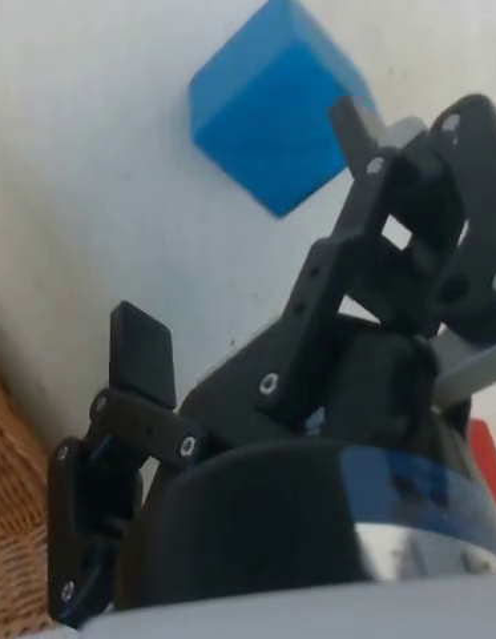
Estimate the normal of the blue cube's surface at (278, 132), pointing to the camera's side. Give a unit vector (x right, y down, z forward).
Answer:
(-0.03, 0.65, -0.76)
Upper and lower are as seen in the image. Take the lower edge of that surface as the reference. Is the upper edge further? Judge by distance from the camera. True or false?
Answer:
False.
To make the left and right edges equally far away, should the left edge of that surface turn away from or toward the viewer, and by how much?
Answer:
0°.
